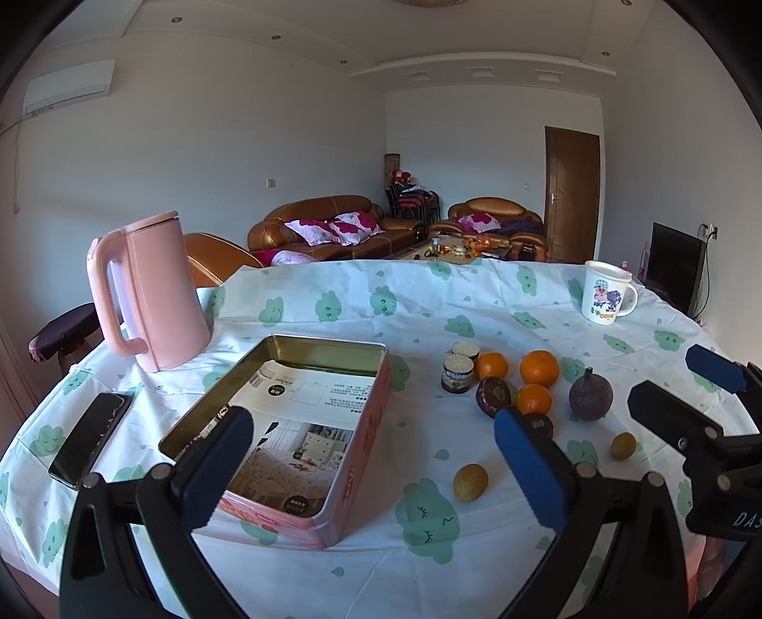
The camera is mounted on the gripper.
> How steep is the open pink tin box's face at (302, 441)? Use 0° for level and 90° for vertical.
0 deg
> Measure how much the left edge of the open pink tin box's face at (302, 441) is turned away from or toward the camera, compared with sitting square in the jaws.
3 deg away
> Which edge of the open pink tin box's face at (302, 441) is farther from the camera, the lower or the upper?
upper
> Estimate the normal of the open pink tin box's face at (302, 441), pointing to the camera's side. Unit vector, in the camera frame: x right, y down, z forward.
[-0.03, -0.91, -0.41]
